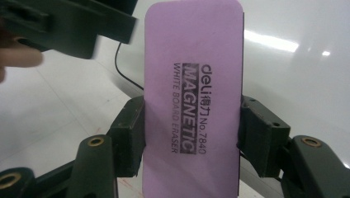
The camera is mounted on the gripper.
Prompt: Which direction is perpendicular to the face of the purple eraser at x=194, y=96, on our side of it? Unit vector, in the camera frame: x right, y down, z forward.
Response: (-0.12, 0.11, -0.99)

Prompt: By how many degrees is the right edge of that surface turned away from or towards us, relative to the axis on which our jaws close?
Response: Towards by 8 deg

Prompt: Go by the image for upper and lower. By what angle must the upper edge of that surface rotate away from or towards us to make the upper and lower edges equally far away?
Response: Turn it away from us by 6 deg

